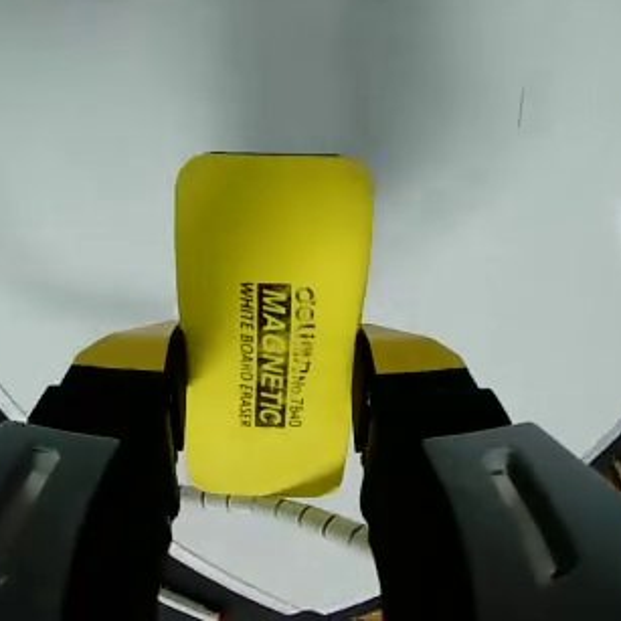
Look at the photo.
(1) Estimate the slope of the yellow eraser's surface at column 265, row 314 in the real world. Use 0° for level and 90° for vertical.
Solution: 3 degrees
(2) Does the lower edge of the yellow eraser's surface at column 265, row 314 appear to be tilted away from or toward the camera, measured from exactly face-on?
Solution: Away from the camera
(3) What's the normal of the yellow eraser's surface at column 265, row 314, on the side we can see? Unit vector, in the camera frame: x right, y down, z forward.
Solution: [0.07, 0.33, -0.94]
